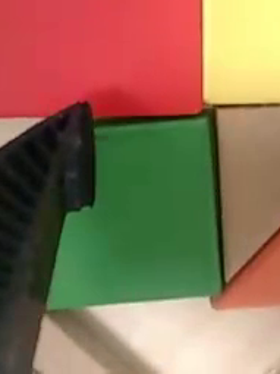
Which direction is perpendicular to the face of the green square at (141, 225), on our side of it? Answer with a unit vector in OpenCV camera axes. [-0.08, 0.35, -0.93]
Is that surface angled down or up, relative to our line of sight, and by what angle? 23 degrees down
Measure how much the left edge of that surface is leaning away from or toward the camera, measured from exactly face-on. 5 degrees away from the camera
